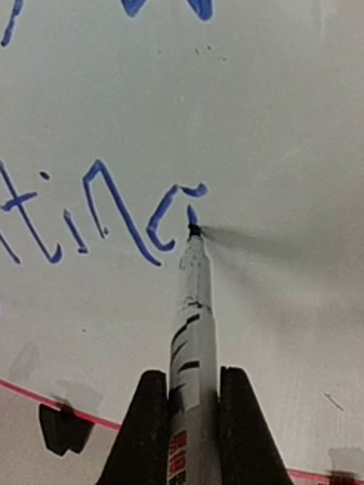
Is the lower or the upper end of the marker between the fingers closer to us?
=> Lower
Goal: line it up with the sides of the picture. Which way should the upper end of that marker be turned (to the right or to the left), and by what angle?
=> 0 degrees
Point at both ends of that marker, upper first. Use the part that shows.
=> x=194, y=224 and x=193, y=484
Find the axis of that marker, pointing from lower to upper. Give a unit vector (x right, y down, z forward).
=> x=0.03, y=-0.47, z=0.88
